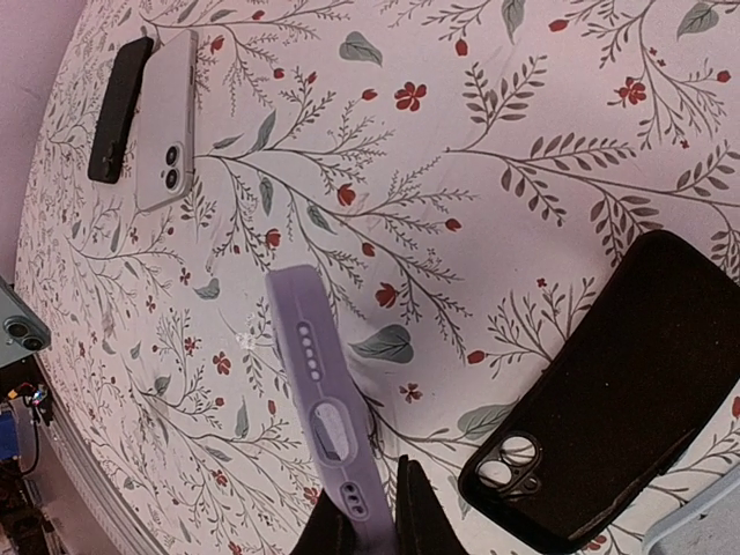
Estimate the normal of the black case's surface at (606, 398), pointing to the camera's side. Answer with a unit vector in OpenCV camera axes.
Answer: [-0.47, 0.04, -0.88]
